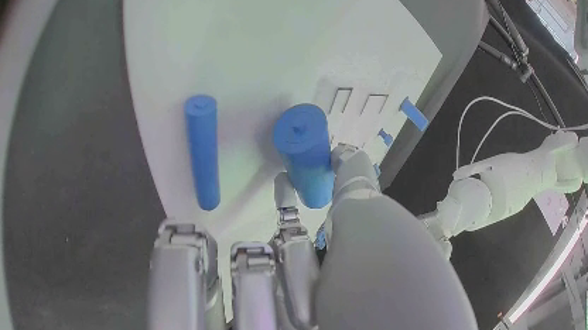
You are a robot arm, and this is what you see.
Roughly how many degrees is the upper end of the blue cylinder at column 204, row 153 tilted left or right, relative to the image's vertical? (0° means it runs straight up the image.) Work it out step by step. Ends: upper column 200, row 95; lower column 212, row 209
Result: left by 6 degrees
